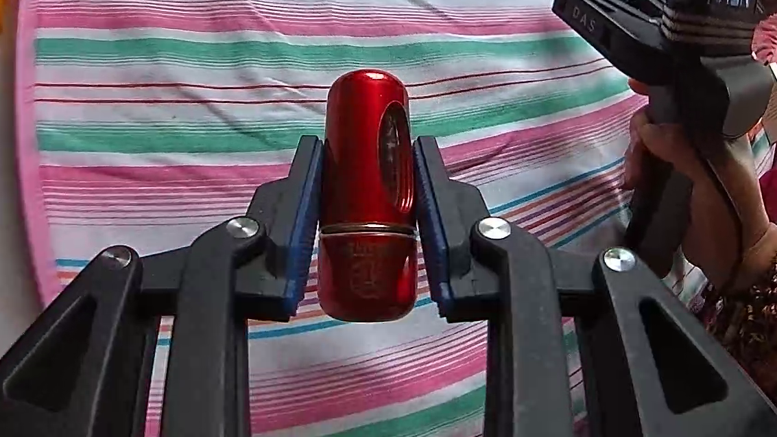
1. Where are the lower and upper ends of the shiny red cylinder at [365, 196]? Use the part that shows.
[366, 321] and [364, 70]
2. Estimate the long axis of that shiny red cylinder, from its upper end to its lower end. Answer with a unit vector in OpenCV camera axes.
[0.03, 0.99, -0.17]
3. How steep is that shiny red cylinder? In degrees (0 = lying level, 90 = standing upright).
4 degrees
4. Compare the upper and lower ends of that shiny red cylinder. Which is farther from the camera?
upper
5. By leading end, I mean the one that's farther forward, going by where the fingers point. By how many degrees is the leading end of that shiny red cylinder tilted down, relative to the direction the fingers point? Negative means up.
-40
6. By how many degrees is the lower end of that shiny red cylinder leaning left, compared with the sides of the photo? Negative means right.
-1
